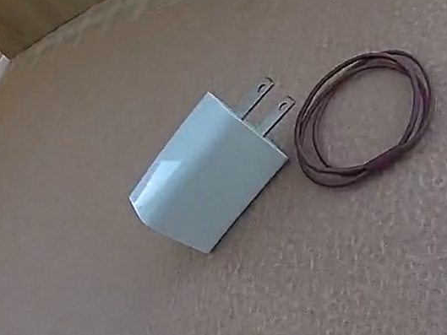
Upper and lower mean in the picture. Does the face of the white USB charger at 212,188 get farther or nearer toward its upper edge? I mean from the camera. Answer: nearer
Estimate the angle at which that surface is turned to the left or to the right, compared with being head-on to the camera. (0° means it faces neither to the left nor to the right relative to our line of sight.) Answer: 26° right
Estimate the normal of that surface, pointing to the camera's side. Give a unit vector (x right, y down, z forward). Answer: [0.40, 0.48, -0.78]
